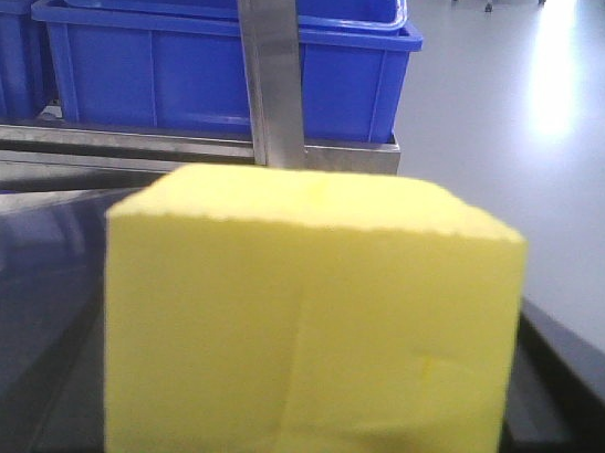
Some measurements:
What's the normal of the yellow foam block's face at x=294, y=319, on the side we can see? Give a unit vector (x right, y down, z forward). [0.01, 0.25, -0.97]
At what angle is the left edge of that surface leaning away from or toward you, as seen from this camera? 0°
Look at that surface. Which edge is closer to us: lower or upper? upper
